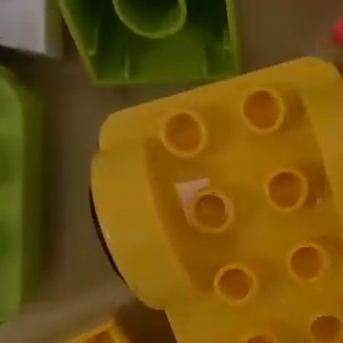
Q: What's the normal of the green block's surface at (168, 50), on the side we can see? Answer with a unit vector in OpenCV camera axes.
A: [-0.23, 0.17, -0.96]
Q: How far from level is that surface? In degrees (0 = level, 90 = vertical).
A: 8°
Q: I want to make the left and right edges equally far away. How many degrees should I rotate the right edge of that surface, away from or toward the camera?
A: turn it away from the camera by 13°
